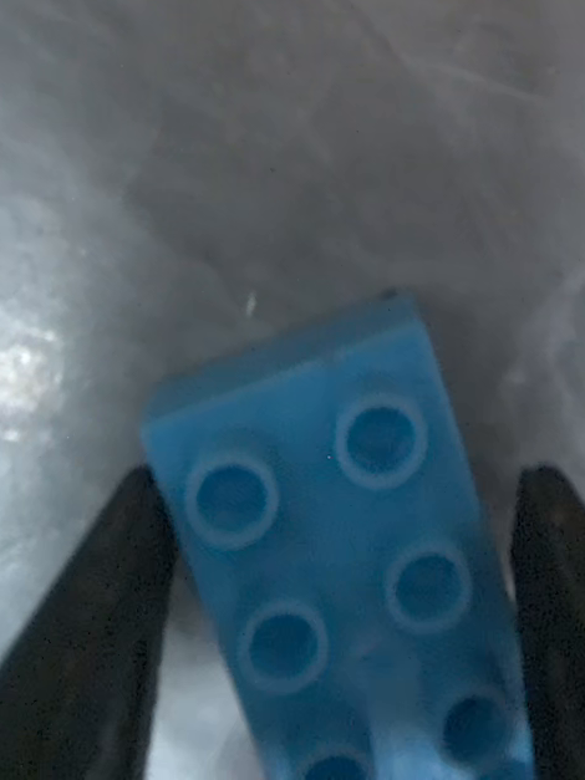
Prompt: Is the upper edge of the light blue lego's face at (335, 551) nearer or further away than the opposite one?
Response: Nearer

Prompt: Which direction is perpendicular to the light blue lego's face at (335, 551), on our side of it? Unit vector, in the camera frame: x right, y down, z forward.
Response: (0.00, 0.38, -0.92)

